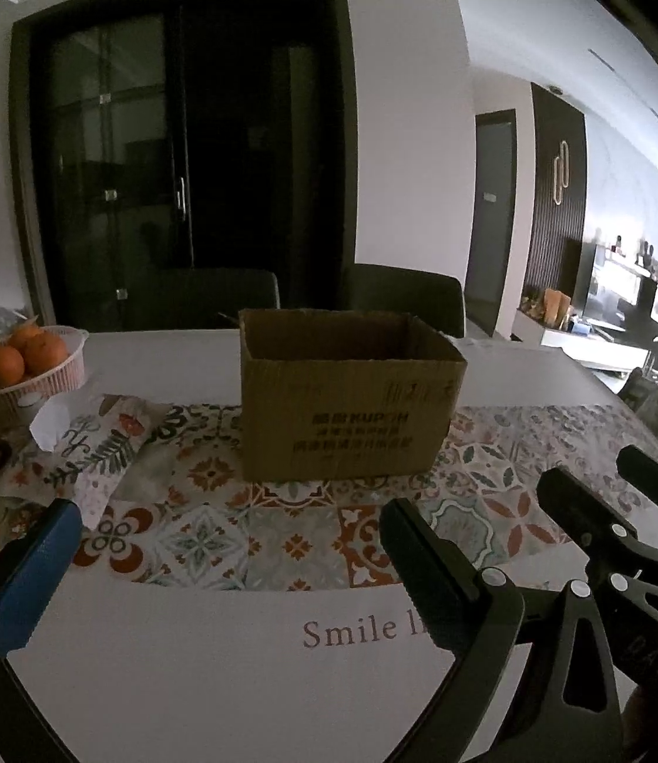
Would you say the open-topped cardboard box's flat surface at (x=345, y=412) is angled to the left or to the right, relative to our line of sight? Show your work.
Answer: Normal (right, down, forward): x=0.20, y=0.50, z=-0.84
Result: to the right
